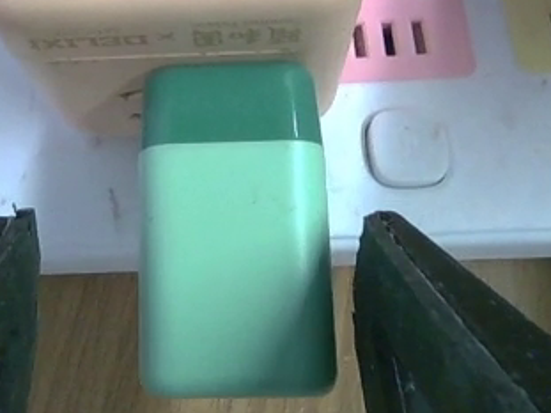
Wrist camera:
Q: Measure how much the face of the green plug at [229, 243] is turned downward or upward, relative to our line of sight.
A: 6 degrees upward.
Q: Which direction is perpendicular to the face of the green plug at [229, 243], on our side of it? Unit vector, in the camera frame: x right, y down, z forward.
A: (0.01, -0.15, -0.99)
